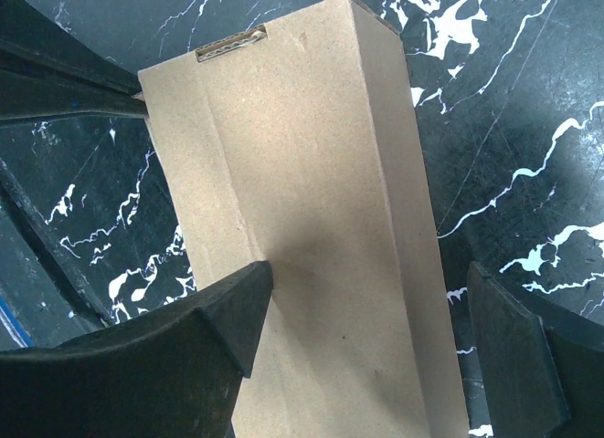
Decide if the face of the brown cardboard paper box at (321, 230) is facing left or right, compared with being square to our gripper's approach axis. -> left
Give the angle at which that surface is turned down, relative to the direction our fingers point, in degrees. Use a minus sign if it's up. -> -36
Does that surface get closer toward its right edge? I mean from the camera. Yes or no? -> yes
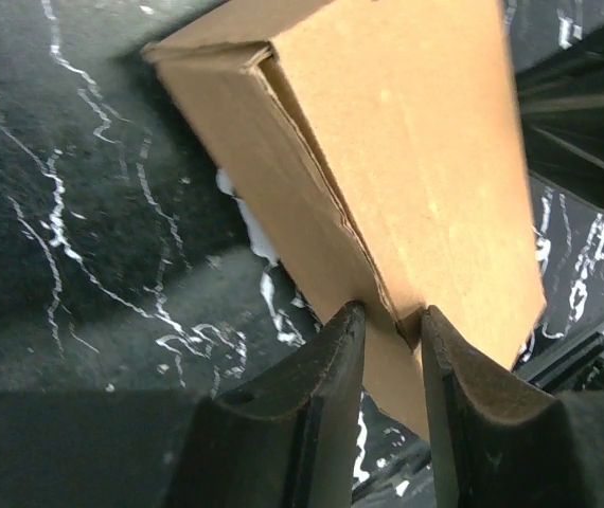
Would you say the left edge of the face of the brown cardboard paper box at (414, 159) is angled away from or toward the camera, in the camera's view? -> toward the camera
